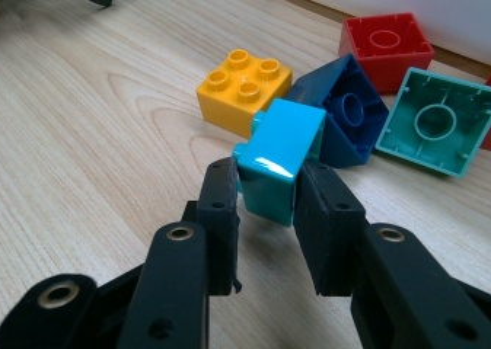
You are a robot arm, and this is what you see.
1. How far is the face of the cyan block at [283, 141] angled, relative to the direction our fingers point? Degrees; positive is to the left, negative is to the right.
11
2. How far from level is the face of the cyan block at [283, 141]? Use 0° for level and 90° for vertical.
10°
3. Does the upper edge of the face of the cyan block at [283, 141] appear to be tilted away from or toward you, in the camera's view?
away
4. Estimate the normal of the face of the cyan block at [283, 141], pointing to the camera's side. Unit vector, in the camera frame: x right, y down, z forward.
(-0.12, -0.40, -0.91)
